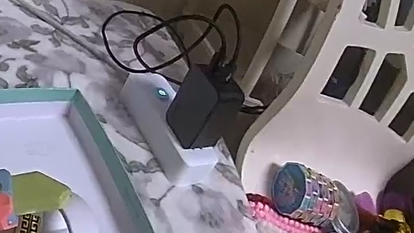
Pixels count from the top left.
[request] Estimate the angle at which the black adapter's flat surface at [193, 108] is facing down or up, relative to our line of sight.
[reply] down by 5 degrees
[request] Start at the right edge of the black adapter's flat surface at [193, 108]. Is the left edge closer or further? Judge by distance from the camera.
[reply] further
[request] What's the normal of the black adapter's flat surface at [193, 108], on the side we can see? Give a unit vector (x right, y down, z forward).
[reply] [-0.66, 0.07, -0.74]
